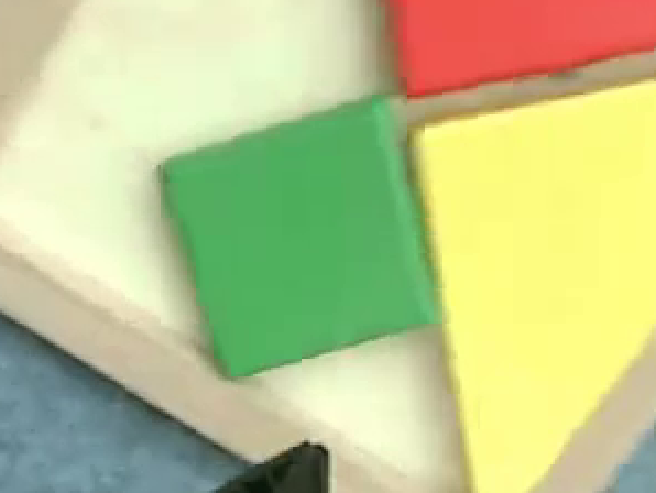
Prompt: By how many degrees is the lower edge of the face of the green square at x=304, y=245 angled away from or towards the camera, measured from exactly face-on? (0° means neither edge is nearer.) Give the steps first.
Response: Normal (right, down, forward): [-0.08, 0.27, -0.96]
Result: away by 16 degrees

